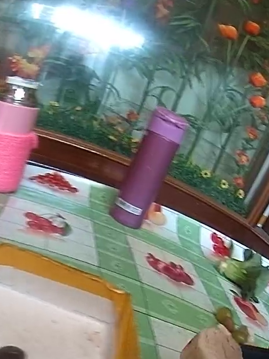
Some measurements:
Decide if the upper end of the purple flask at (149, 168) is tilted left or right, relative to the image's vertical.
Right
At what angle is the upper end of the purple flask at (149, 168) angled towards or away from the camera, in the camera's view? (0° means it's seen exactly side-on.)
7° towards
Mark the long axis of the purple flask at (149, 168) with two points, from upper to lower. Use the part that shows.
(172, 111) and (124, 225)
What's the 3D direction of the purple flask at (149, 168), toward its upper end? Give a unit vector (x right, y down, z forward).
[0.39, -0.90, -0.17]
